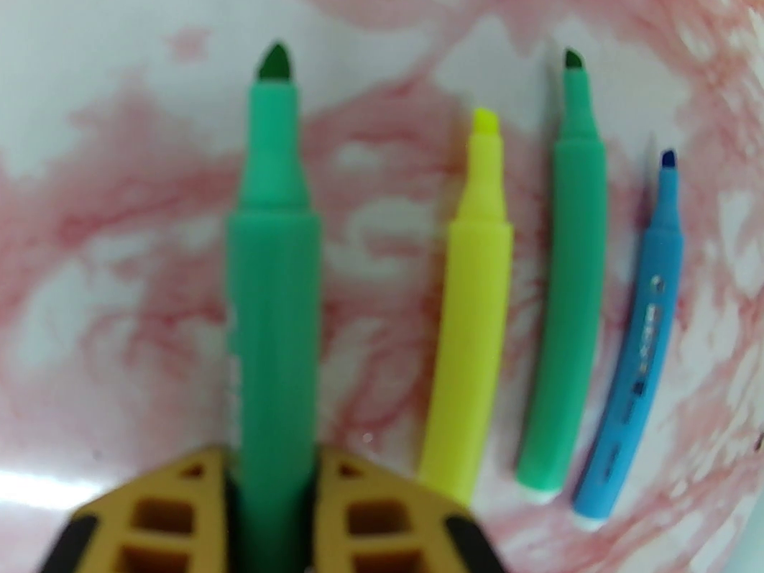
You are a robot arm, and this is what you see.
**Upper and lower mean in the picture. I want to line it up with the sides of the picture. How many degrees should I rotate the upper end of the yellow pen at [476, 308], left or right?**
Turn it left by 6°.

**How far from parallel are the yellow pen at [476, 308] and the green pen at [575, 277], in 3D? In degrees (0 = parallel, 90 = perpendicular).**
1°.

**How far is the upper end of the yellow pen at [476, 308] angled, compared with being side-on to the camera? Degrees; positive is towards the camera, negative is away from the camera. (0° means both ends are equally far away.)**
7

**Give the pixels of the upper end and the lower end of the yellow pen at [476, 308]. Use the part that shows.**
[484, 108] and [441, 503]

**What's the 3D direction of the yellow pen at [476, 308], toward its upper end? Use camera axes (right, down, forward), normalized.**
(0.08, -0.99, -0.07)

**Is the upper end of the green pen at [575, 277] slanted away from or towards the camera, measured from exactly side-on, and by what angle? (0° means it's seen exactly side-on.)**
Towards by 4°.

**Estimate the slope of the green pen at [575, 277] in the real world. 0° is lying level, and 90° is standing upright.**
1°.

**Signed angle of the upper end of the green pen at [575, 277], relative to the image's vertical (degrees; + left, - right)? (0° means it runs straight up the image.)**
-5

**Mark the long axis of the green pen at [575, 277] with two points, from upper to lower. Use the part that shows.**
[571, 49] and [531, 500]

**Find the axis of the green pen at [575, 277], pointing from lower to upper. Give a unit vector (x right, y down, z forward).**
(0.07, -0.99, -0.10)

